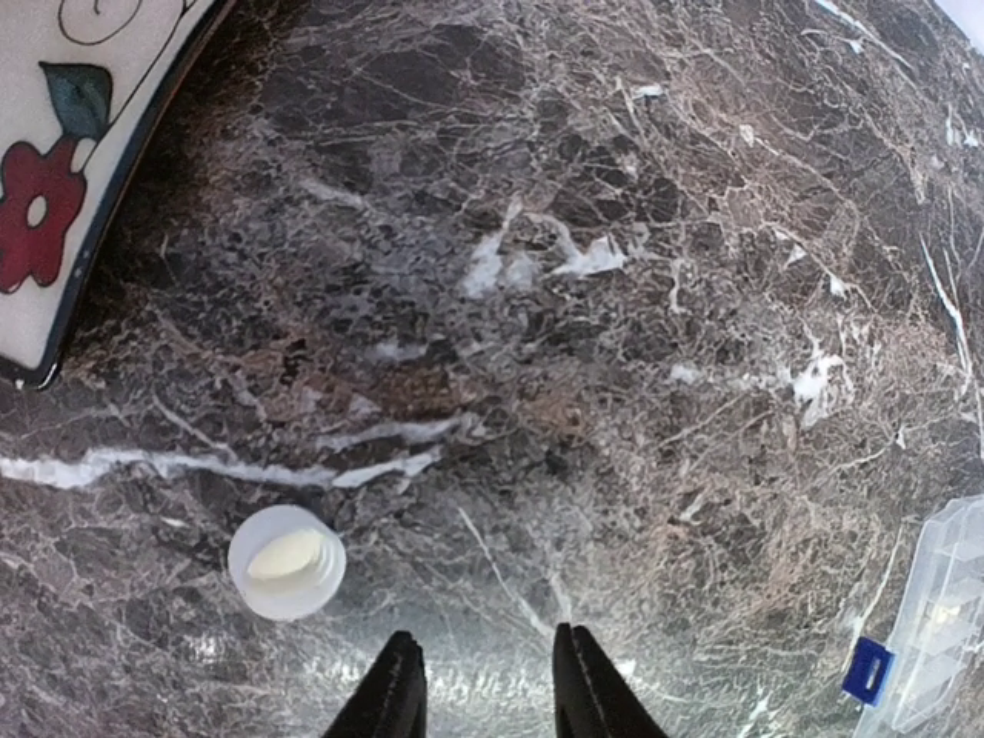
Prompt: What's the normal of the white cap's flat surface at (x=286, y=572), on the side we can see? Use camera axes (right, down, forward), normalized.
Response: (0.19, 0.10, -0.98)

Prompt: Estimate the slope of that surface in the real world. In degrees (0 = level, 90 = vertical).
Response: 3°.

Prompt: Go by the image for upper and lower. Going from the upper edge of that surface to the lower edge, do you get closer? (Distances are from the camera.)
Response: No.

